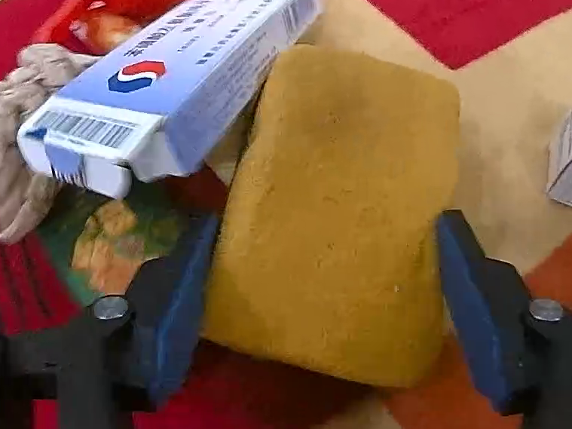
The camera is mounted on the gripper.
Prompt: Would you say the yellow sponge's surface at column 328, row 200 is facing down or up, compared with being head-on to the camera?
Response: Up.

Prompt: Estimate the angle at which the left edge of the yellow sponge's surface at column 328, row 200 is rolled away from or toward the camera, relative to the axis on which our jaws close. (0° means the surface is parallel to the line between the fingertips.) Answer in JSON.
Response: {"direction": "toward", "degrees": 9}

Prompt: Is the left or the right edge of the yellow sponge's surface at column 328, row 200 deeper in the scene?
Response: Right.

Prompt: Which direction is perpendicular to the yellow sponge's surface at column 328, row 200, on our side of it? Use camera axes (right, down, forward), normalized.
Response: [0.09, -0.37, -0.92]

